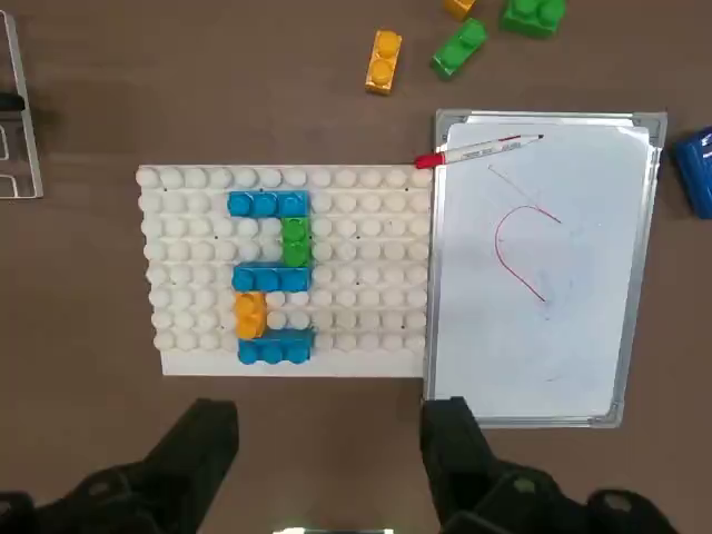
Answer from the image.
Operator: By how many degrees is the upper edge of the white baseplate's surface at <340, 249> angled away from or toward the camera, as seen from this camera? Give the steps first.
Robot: Normal (right, down, forward): (-0.02, 0.21, -0.98)
Result: 10° toward the camera.
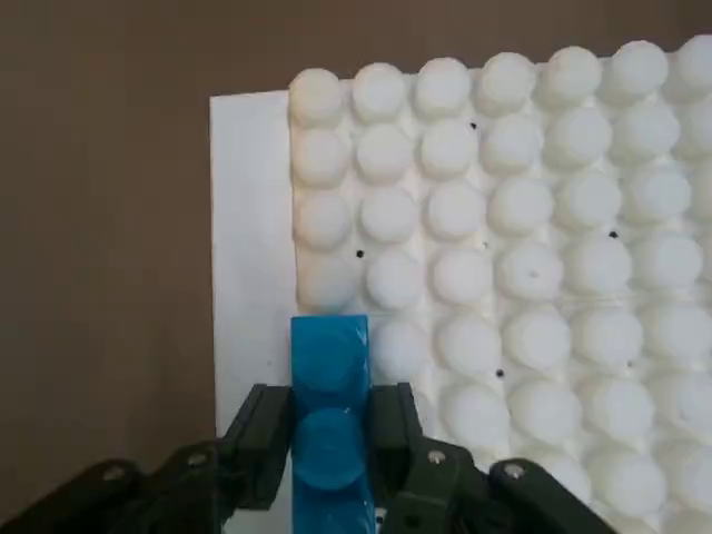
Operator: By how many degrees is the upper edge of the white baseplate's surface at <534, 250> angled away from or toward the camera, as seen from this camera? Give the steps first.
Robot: Normal (right, down, forward): (-0.06, -0.13, -0.99)
Result: 10° away from the camera.
